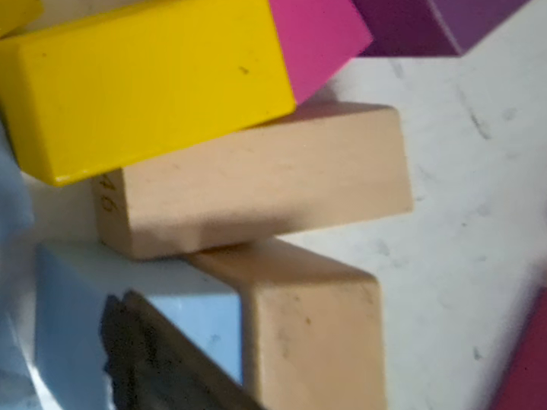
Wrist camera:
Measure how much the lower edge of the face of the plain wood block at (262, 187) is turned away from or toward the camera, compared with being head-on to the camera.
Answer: 14° away from the camera.
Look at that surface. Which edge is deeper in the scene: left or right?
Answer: The right edge.
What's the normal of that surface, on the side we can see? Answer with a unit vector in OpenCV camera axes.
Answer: [0.68, 0.20, -0.70]
